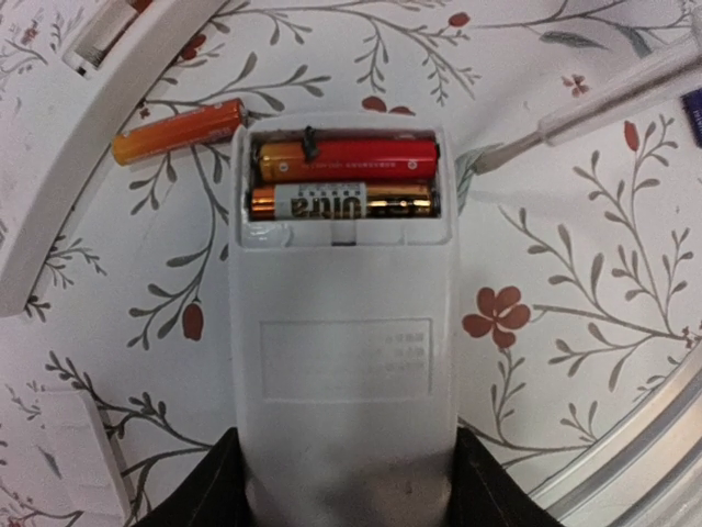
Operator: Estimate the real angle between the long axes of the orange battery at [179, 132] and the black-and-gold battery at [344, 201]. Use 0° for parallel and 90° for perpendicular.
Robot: 10 deg
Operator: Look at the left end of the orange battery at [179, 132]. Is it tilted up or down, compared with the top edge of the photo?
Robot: down
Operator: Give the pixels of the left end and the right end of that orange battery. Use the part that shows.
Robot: [113, 152] and [246, 115]
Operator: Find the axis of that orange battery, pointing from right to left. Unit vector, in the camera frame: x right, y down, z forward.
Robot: (-0.99, 0.15, 0.02)
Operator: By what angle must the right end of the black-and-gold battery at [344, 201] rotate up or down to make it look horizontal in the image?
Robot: 0 deg
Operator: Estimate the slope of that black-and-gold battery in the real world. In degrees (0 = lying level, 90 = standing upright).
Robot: 6 deg
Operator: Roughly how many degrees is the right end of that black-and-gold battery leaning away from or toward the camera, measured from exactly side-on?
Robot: away from the camera by 4 deg
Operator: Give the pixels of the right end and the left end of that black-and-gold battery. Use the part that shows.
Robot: [439, 201] and [250, 203]
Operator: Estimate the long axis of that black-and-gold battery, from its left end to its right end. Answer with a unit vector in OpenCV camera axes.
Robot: (1.00, -0.02, 0.07)
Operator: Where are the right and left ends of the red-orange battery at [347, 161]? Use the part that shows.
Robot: [438, 159] and [256, 167]
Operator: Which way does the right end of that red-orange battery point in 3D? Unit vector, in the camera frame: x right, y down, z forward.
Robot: (1.00, -0.05, 0.03)
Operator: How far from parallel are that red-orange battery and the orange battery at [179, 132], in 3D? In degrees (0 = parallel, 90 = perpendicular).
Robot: 7 deg
